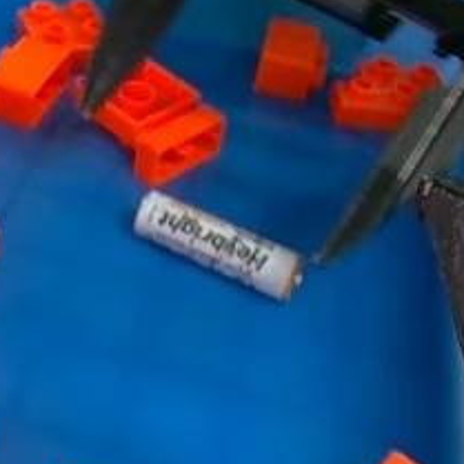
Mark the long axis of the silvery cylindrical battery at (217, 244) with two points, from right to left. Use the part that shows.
(299, 281) and (138, 209)
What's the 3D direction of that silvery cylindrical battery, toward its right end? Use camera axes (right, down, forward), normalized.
x=0.90, y=0.39, z=-0.19
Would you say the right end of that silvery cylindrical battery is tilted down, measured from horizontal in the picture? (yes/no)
Yes
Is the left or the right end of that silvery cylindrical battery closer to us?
Right
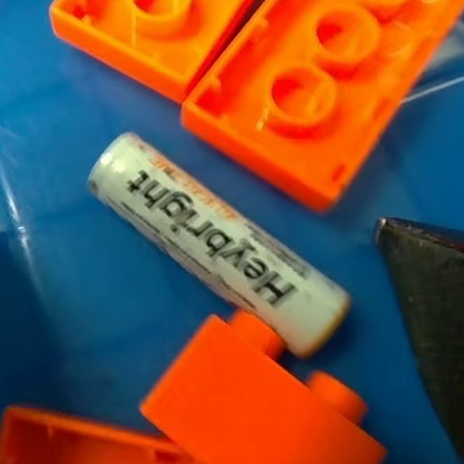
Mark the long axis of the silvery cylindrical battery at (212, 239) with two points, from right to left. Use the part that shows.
(334, 329) and (100, 157)
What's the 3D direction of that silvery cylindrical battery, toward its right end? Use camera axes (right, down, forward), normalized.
x=0.80, y=0.59, z=-0.03
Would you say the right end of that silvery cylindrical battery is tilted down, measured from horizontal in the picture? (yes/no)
Yes
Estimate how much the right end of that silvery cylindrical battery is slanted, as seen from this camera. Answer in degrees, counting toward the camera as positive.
3
